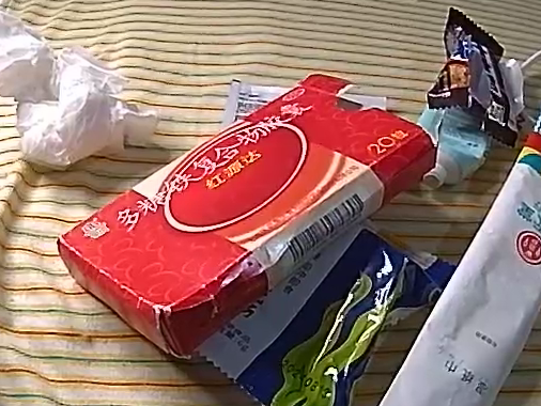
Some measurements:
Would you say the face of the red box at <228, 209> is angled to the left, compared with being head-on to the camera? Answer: yes
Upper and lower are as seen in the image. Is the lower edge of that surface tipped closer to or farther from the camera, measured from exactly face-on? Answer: closer
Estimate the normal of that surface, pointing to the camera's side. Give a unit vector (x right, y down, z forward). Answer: [-0.19, -0.80, -0.56]
